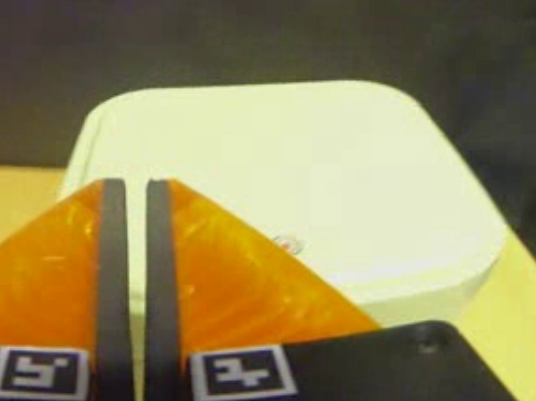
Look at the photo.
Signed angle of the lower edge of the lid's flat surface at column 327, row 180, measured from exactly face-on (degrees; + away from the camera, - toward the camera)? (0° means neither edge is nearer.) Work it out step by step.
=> Normal (right, down, forward): (0.05, -0.76, -0.65)
Result: -52
